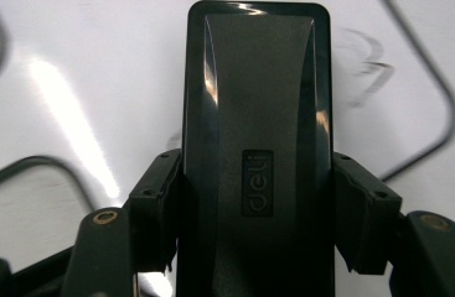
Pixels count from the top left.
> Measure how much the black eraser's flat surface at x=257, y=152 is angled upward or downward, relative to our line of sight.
up by 6°
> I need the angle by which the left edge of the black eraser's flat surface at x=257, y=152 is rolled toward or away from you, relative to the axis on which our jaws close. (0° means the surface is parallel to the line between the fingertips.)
away by 1°
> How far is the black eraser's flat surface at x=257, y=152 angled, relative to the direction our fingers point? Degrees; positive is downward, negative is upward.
-25
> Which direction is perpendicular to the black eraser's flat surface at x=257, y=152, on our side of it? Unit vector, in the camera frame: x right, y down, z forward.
(0.01, -0.12, -0.99)
